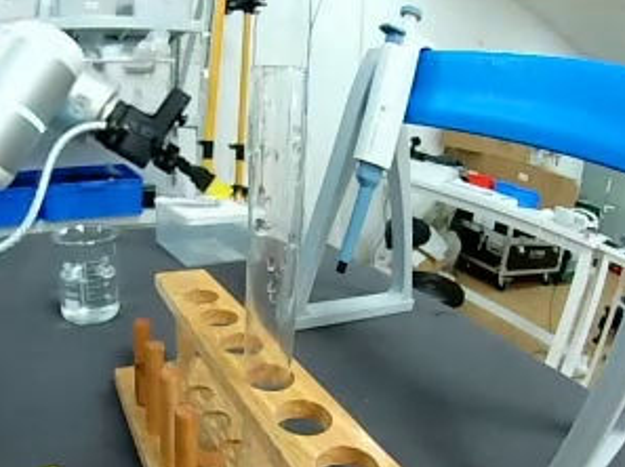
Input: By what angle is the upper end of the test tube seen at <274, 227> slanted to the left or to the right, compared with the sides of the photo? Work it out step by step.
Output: Ends: upper <279, 66>; lower <265, 390>
Result: 2° to the right.
